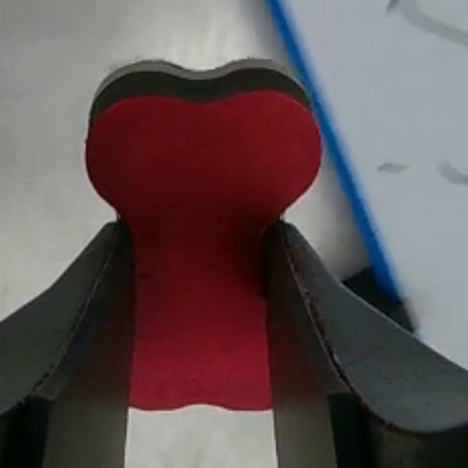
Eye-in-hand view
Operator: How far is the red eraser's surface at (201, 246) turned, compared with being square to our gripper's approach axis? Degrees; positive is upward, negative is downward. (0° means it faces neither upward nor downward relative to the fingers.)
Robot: 21
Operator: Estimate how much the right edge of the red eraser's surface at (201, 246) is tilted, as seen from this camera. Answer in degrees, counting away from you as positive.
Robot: 3
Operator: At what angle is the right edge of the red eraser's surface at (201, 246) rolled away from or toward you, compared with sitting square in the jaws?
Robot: 3° away
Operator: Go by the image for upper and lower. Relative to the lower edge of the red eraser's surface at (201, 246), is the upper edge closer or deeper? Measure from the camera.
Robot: closer
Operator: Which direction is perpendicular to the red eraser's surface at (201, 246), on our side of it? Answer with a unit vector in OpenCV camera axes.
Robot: (0.07, 0.58, -0.81)
